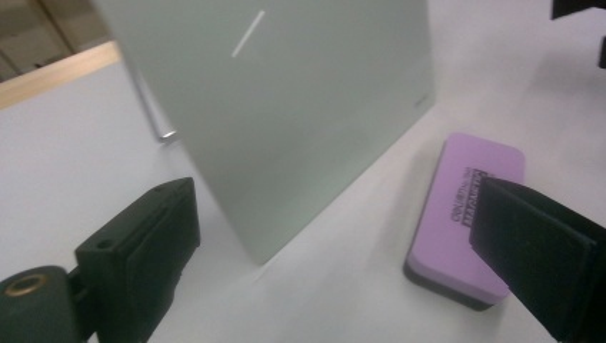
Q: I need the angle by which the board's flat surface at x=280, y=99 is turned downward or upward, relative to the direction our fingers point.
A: downward by 1°
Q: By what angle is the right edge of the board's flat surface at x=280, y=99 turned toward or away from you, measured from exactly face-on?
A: away from me by 38°
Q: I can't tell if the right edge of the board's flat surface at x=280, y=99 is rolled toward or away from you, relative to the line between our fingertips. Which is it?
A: away from me
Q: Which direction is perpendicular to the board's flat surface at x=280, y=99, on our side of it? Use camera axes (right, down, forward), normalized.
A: (0.66, 0.24, -0.71)
